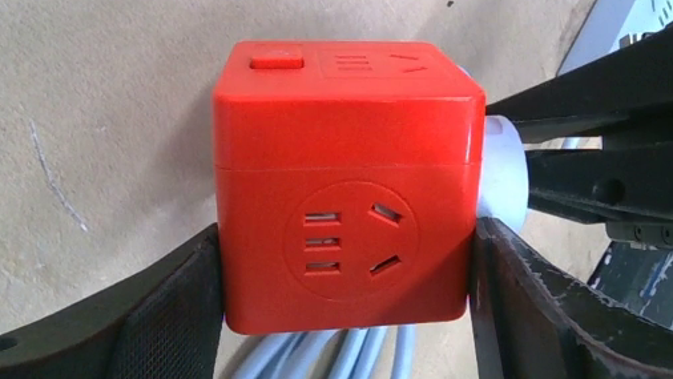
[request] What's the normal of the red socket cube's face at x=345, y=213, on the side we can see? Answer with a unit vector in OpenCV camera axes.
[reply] x=0.08, y=0.44, z=-0.89
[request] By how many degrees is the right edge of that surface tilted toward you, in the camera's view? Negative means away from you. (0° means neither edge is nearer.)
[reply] -6
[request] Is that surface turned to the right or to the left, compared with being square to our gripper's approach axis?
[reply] to the right
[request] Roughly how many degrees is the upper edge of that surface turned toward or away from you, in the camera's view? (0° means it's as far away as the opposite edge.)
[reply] toward me by 29 degrees
